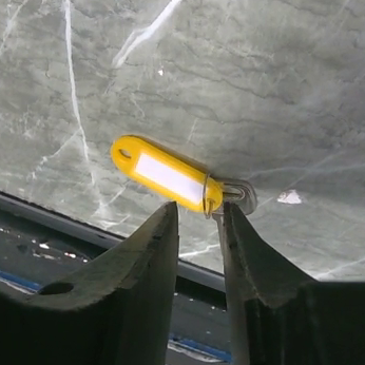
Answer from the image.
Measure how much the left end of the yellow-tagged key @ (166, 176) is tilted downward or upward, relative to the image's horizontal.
29° upward.
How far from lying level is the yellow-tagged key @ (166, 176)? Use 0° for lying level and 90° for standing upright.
5°.
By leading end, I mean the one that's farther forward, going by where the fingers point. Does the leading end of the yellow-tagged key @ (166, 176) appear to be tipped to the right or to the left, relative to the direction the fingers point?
To the left.
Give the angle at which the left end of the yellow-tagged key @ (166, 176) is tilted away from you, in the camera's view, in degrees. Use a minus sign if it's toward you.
2
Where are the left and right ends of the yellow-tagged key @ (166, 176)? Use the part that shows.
(112, 146) and (220, 205)
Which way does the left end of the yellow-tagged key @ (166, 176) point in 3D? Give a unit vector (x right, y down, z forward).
[-0.88, -0.48, 0.00]
